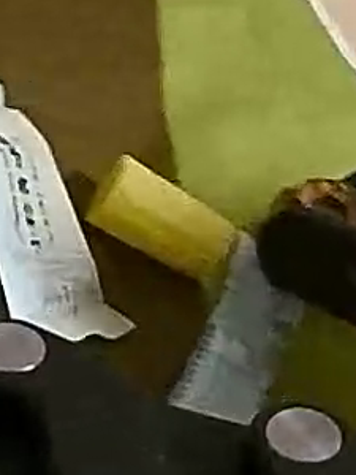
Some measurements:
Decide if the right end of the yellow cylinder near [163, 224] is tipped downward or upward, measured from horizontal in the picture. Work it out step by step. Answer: Ends: right [234, 264]; left [93, 184]
Result: down
